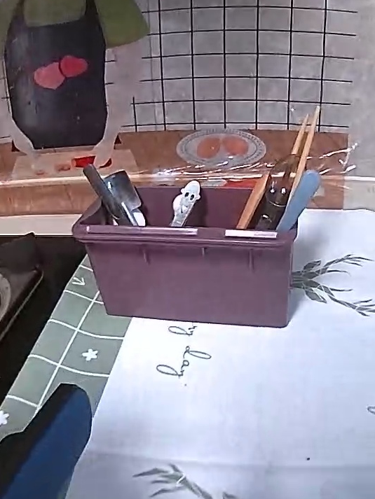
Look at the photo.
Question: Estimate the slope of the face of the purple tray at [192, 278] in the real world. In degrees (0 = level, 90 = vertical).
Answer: 85°

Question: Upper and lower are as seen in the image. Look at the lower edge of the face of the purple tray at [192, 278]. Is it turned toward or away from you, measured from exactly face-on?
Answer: away

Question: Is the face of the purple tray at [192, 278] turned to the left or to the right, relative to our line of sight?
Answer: left

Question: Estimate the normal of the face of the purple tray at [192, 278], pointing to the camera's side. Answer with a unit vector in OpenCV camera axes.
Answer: (-0.22, 0.60, -0.77)

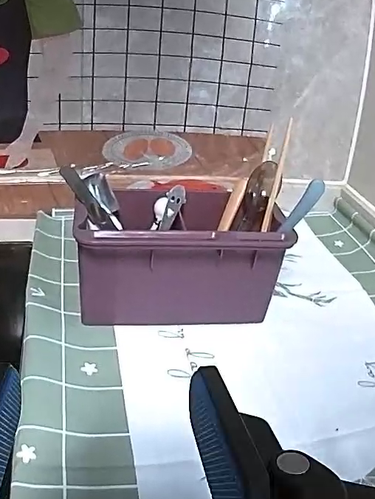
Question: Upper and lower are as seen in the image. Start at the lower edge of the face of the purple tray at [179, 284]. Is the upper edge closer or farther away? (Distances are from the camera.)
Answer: closer

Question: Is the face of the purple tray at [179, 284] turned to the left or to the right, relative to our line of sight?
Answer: right

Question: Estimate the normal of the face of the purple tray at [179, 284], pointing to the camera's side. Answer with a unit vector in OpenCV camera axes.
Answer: (0.16, 0.60, -0.78)

